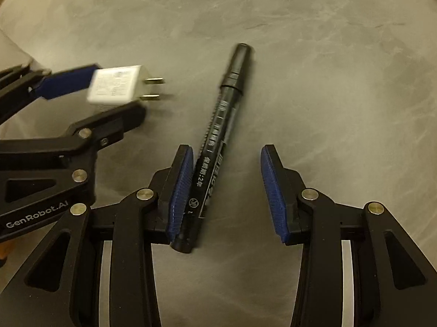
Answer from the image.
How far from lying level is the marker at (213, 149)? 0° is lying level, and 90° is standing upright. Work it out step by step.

Ends: upper (244, 43); lower (182, 252)
Axis, lower to upper (right, down, forward): [0.28, -0.96, 0.03]
Up: [-0.20, -0.14, -0.97]
Result: 3 degrees

